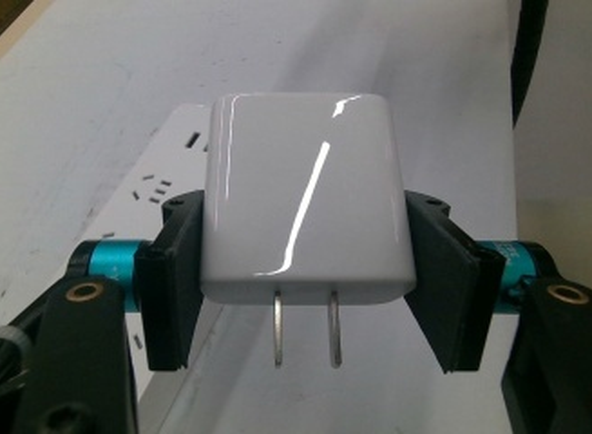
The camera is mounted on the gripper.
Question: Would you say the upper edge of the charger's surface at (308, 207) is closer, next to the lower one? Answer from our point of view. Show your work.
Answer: Normal (right, down, forward): (0.07, -0.34, -0.94)
Result: no

